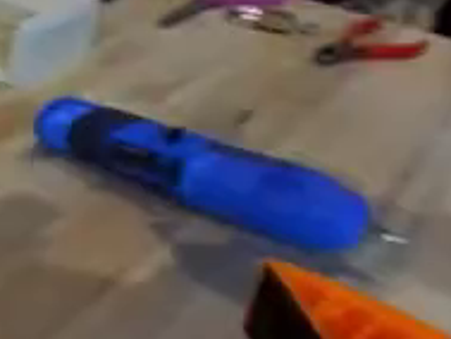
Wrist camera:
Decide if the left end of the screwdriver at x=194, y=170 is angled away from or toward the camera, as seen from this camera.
Away
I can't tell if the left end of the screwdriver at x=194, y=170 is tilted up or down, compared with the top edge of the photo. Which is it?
Up
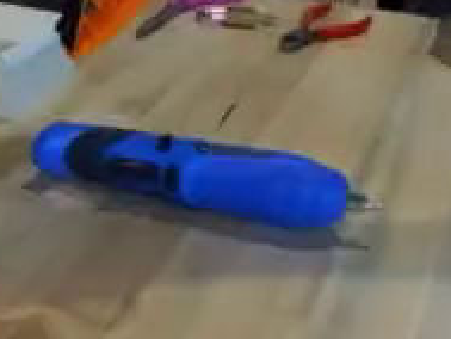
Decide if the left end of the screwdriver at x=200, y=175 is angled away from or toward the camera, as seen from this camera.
Away
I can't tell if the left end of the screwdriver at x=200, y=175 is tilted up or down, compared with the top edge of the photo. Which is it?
Up
